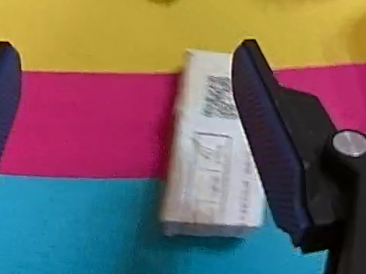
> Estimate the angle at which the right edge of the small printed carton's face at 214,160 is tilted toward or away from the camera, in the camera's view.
away from the camera by 8°
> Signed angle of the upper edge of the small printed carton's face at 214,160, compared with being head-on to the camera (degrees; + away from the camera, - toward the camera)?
18
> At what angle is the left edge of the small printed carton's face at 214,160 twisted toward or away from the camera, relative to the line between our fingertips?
away from the camera by 2°
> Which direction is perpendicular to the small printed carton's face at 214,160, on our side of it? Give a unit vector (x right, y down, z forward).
[0.07, -0.35, -0.93]
